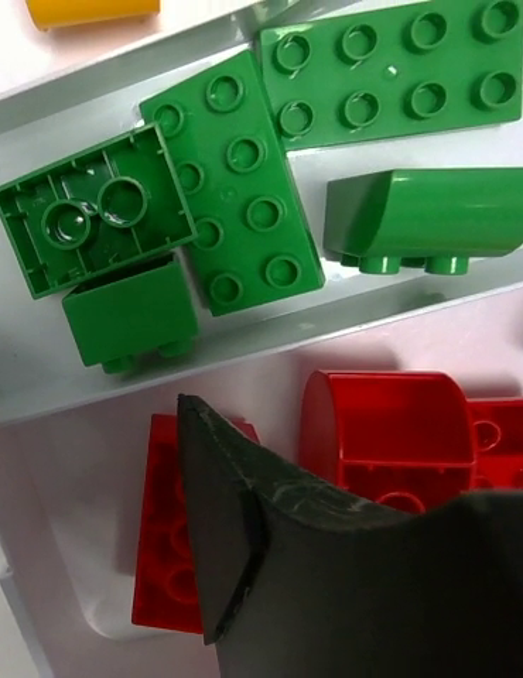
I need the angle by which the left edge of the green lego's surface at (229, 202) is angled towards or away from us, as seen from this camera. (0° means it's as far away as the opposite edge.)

6 degrees away

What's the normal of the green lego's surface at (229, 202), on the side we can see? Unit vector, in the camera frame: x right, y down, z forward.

(-0.05, 0.30, -0.95)

